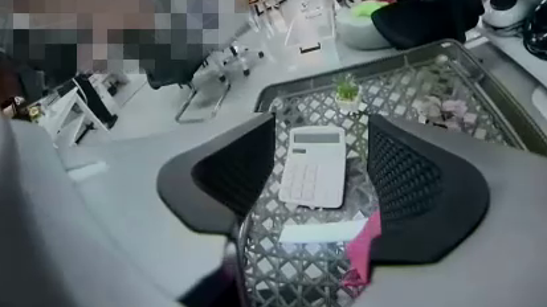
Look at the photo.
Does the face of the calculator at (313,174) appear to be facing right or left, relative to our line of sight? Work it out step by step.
Normal (right, down, forward): [-0.46, -0.34, -0.82]
Result: Left.
